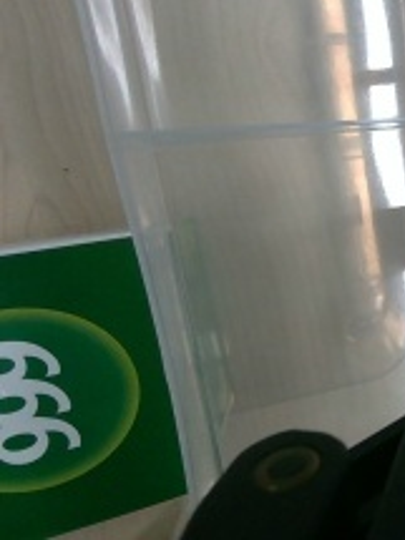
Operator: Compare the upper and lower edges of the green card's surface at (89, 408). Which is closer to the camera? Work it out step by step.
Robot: Normal (right, down, forward): [-0.12, 0.16, -0.98]
Result: upper
